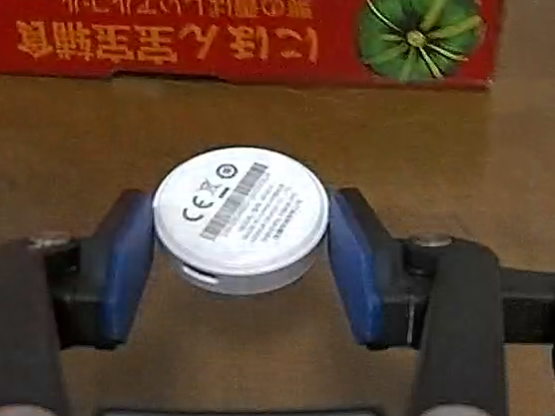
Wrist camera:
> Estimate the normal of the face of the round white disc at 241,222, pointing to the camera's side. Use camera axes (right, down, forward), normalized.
[-0.02, -0.74, -0.67]
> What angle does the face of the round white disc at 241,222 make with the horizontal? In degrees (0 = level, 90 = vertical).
1°
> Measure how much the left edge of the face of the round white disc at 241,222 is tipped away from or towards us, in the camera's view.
away from us by 4°
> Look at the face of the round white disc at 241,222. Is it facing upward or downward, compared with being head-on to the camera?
upward
